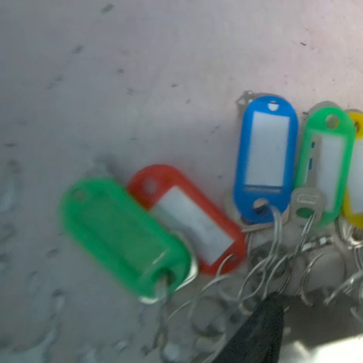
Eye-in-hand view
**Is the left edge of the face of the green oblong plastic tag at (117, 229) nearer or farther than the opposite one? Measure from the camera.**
Farther

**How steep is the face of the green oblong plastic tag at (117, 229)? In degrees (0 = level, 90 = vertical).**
4°

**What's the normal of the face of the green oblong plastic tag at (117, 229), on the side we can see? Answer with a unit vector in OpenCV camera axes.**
(-0.39, 0.06, -0.92)

